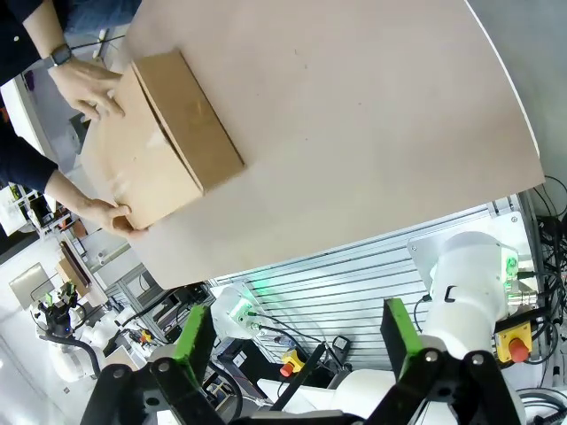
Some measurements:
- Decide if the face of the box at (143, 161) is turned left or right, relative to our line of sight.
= left
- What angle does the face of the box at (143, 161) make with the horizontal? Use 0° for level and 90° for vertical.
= 2 degrees
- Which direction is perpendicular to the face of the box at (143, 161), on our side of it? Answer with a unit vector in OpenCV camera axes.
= x=-0.57, y=0.47, z=-0.67
